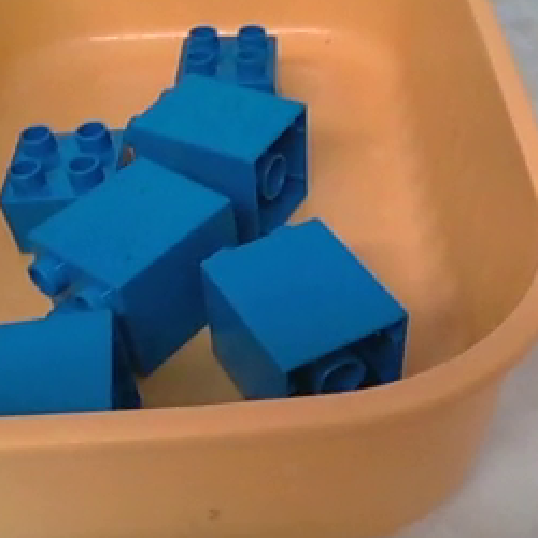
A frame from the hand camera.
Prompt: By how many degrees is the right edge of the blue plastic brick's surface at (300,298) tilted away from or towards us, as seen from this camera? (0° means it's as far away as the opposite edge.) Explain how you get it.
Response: Normal (right, down, forward): (-0.07, -0.72, -0.69)
Result: 3 degrees towards.

